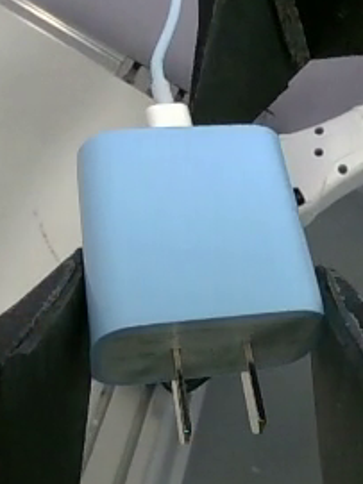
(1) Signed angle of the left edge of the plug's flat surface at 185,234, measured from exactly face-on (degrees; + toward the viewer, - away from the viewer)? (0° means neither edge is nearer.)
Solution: 6
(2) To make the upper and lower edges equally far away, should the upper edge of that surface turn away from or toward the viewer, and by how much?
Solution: Turn it 31° toward the viewer.
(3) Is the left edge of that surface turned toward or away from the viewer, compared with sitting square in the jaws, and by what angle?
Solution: 9° toward.
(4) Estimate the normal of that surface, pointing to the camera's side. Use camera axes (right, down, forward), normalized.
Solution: [0.09, -0.50, -0.86]
